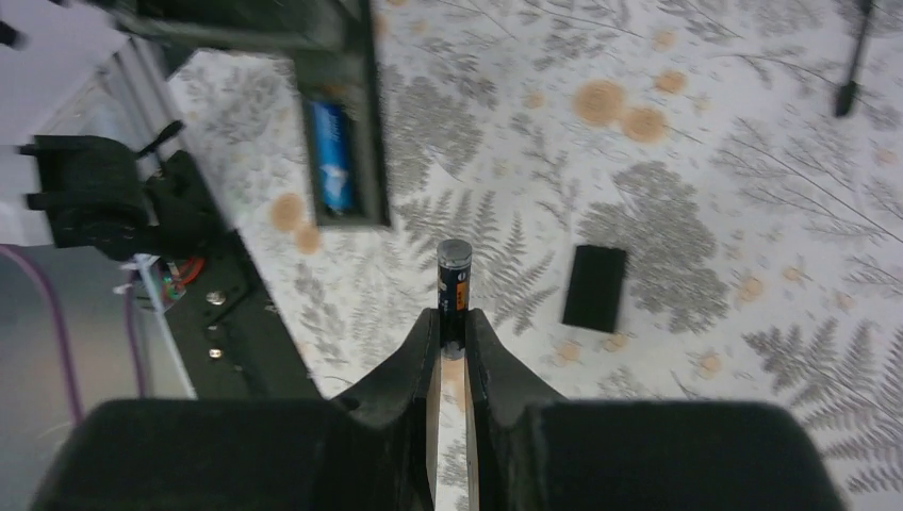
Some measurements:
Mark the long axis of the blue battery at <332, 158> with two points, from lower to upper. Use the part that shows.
<340, 213> and <324, 100>
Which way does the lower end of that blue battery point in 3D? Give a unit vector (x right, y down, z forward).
x=0.08, y=0.97, z=0.24
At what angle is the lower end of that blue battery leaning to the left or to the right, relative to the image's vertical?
To the right by 8°
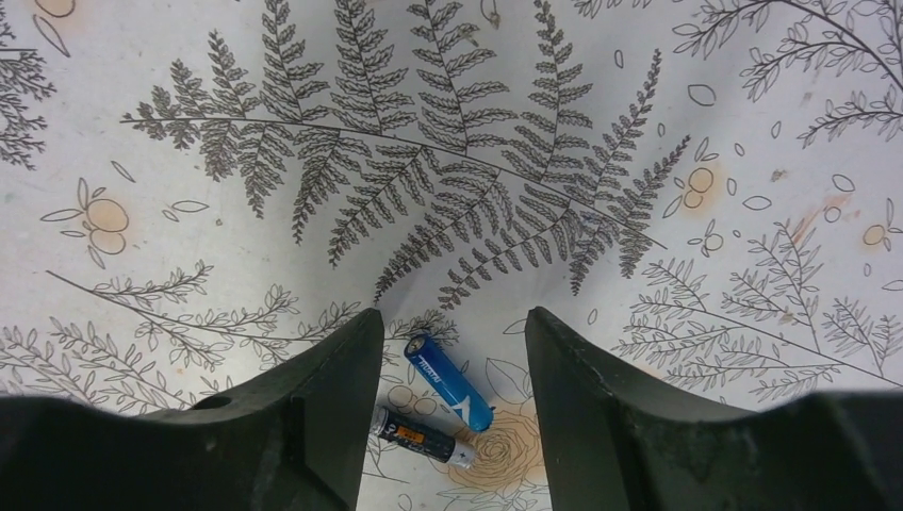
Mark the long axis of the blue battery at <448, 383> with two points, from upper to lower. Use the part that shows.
<411, 339> and <488, 428>
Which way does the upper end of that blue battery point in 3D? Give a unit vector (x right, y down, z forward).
x=-0.60, y=-0.77, z=-0.21
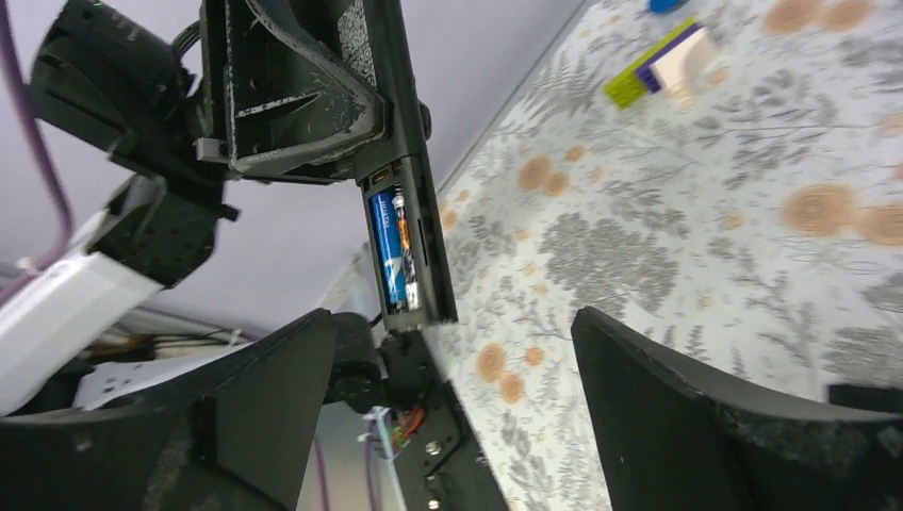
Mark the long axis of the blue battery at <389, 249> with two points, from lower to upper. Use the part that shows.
<399, 307> and <380, 190>
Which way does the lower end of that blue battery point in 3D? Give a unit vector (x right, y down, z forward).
x=0.17, y=0.97, z=-0.14
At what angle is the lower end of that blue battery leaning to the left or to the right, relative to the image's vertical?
To the right by 9°
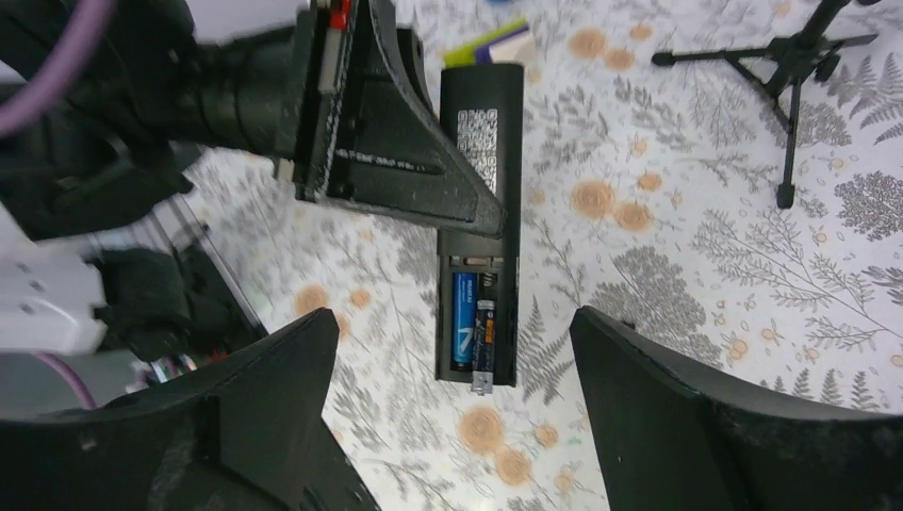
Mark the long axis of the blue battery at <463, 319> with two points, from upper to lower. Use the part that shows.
<466, 272> and <461, 366>
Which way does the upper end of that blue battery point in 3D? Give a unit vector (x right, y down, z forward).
x=0.05, y=-1.00, z=-0.01
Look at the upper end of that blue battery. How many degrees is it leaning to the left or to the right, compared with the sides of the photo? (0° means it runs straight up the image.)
To the right by 3°
